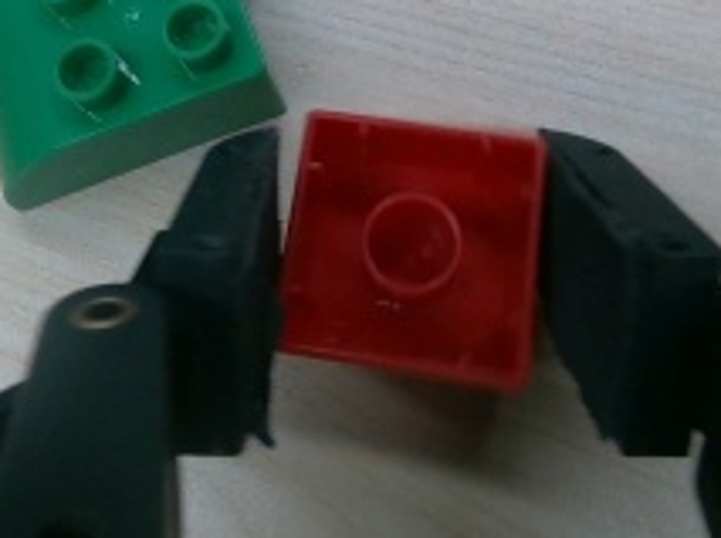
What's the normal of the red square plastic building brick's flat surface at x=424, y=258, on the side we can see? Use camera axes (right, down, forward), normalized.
x=-0.05, y=-0.17, z=-0.98
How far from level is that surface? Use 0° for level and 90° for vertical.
3 degrees
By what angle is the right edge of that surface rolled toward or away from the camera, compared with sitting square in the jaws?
toward by 5 degrees
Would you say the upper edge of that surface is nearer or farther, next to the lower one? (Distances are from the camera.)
farther
